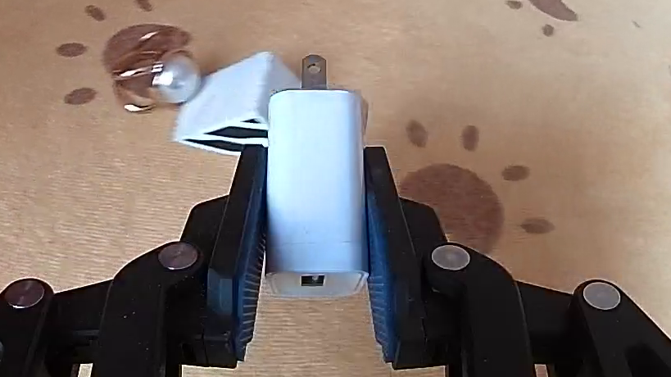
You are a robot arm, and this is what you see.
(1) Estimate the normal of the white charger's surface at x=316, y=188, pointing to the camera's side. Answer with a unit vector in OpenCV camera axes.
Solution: x=0.06, y=-0.28, z=-0.96
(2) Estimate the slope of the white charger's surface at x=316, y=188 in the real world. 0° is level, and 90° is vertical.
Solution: 16°
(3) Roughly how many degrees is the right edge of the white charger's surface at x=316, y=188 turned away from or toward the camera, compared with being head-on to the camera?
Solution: away from the camera by 2°
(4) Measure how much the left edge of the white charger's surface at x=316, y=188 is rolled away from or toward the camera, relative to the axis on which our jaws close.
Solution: 0°
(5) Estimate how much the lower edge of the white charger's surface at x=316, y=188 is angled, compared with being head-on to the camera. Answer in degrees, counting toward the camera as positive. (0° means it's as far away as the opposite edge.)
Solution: 16
